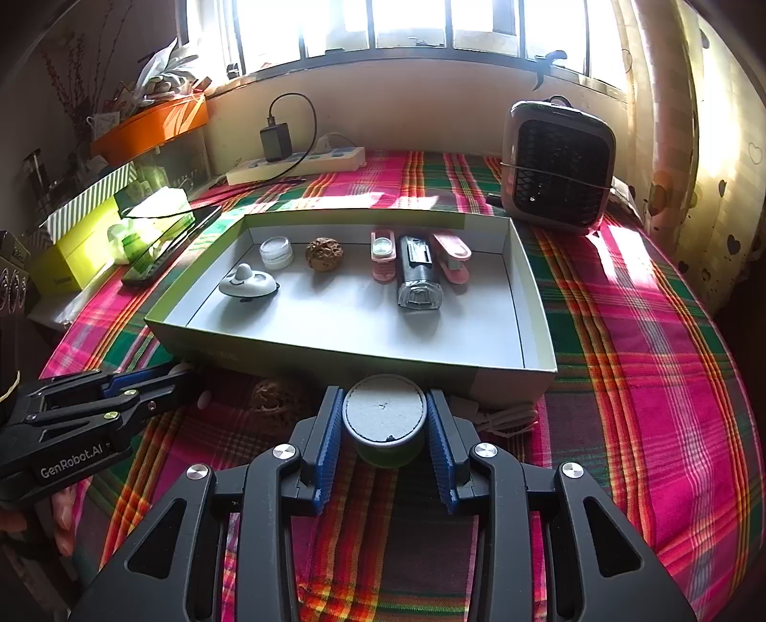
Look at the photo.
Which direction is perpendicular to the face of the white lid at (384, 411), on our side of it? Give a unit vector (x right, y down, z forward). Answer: [-0.08, -0.70, -0.71]
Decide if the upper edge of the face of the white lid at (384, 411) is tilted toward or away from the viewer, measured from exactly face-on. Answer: away from the viewer
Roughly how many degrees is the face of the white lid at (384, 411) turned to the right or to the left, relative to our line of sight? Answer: to the left by 5 degrees
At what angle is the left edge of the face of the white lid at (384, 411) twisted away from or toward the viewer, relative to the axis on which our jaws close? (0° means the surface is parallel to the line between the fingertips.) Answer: away from the viewer by 5 degrees
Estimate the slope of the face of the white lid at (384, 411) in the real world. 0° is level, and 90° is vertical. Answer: 2 degrees
